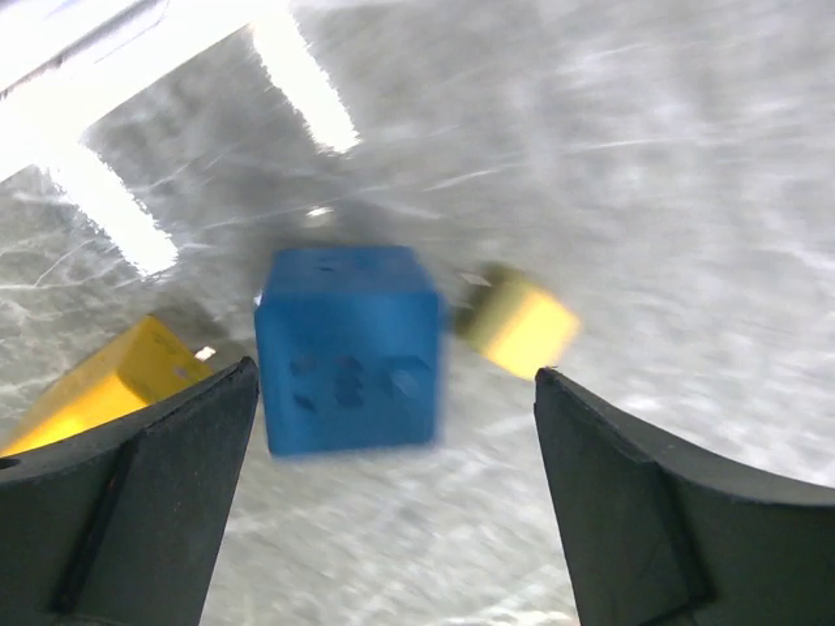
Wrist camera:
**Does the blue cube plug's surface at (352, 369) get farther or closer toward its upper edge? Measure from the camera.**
closer

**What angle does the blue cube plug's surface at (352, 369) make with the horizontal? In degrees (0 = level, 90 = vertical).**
10°

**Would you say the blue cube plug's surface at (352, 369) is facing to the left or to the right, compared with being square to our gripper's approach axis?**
right

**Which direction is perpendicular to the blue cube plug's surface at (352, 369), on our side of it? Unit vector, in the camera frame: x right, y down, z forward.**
[0.20, 0.20, -0.96]

